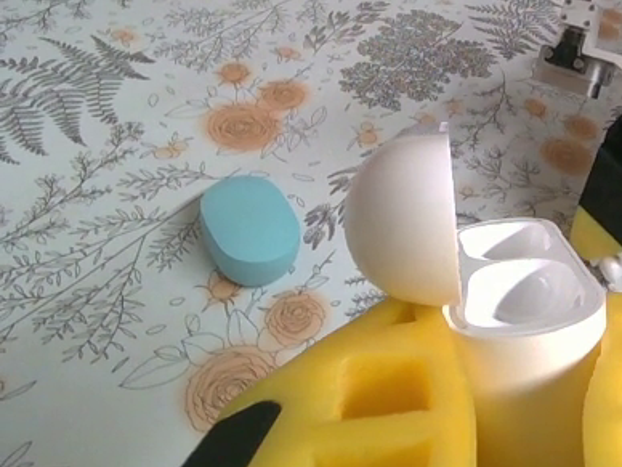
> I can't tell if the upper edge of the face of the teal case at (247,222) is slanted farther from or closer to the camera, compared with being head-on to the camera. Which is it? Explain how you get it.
Normal (right, down, forward): (0.05, -0.62, -0.79)
Result: farther
